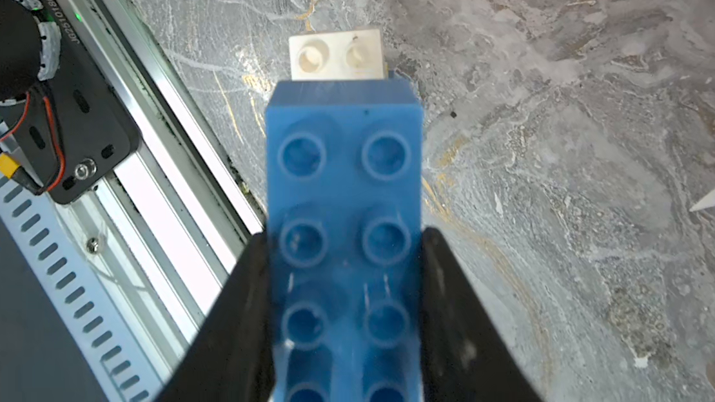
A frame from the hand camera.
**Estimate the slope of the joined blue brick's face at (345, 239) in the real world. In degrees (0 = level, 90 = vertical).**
7°

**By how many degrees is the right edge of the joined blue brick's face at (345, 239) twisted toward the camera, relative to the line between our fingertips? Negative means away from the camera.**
2

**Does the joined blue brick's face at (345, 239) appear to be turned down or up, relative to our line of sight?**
down

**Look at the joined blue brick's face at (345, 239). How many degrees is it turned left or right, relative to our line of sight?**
3° left

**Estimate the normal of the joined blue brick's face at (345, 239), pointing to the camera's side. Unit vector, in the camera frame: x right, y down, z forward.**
(-0.02, 0.32, -0.95)

